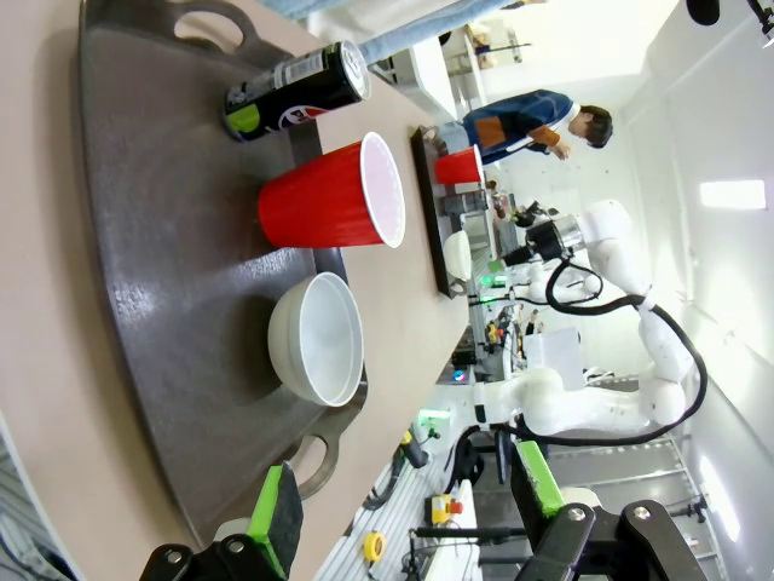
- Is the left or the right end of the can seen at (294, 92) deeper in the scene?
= the left end
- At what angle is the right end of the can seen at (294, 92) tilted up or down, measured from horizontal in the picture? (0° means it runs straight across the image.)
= up by 21 deg
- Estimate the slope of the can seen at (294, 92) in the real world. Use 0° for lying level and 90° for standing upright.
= 85 deg
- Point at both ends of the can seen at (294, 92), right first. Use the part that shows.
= (366, 67) and (224, 121)
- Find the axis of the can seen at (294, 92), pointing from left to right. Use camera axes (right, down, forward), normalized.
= x=0.94, y=-0.18, z=-0.29
